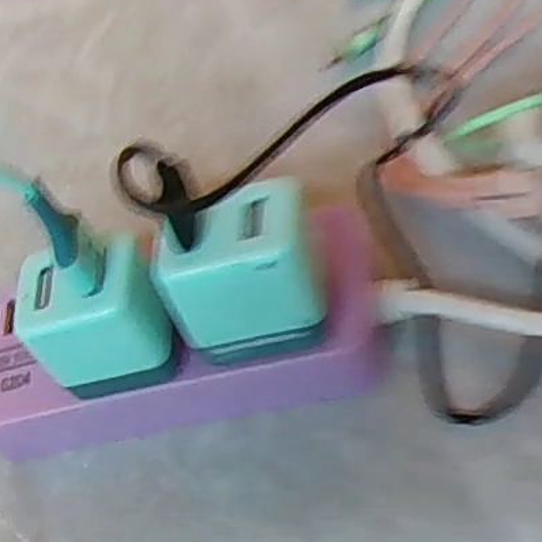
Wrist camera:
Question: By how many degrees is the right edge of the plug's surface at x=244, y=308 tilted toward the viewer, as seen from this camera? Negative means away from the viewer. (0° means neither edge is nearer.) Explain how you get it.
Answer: Normal (right, down, forward): [0.02, 0.80, -0.60]
Result: -1

